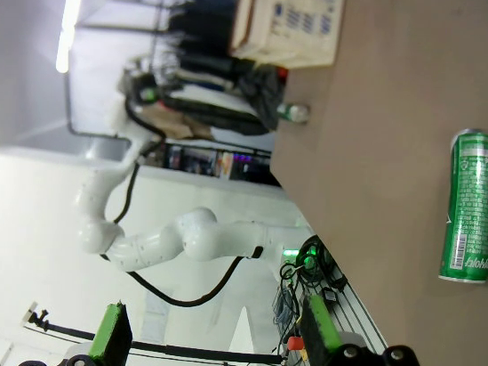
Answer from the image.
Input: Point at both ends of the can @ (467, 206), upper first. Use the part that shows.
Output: (463, 130) and (462, 282)
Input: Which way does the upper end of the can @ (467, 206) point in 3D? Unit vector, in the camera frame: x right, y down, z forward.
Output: x=0.11, y=-0.97, z=0.20
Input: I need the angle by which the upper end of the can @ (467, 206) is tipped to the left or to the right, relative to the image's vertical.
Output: 0°.
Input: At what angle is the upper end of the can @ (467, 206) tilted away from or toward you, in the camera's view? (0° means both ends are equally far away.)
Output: 10° away from me.
